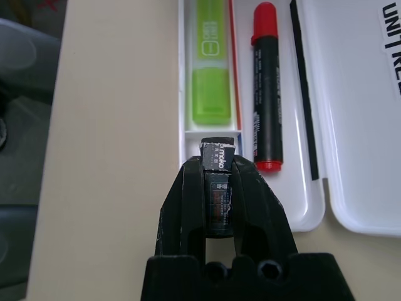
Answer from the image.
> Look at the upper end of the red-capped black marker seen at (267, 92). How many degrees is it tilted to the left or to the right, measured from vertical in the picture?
To the left by 1 degree.
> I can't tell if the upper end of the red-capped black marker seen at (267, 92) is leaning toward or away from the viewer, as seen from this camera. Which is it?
Away from the viewer.
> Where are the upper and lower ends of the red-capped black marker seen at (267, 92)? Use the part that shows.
(264, 2) and (268, 171)
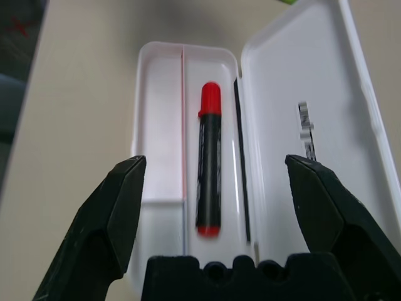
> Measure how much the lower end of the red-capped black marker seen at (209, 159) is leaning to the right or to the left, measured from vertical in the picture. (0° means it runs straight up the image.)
To the left by 1 degree.
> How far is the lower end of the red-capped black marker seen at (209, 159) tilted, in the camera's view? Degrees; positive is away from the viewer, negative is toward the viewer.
-19
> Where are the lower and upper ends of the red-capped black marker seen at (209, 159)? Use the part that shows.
(208, 237) and (211, 82)
